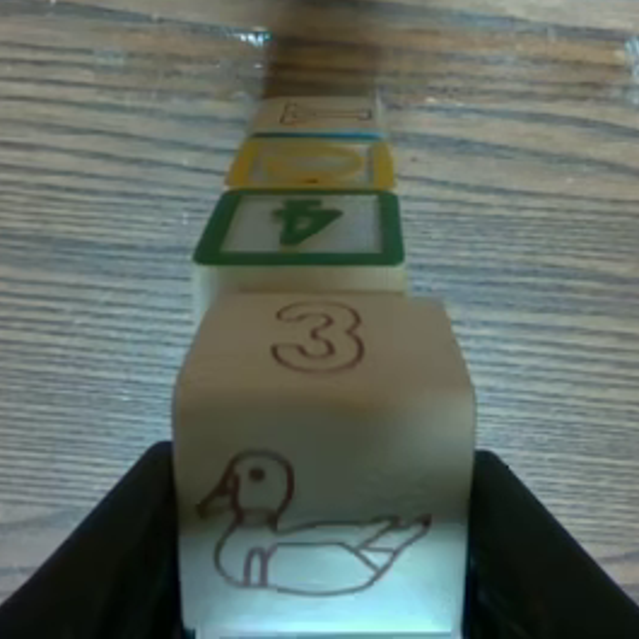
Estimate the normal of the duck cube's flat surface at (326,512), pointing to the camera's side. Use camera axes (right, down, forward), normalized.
x=-0.01, y=0.31, z=-0.95
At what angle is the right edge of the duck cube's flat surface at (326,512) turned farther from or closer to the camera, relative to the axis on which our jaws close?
farther from the camera by 2°
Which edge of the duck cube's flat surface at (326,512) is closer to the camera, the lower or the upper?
the upper edge
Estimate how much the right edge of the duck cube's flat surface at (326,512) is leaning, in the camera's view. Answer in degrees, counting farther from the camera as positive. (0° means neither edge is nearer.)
0
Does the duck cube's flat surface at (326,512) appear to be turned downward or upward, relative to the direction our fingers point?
upward
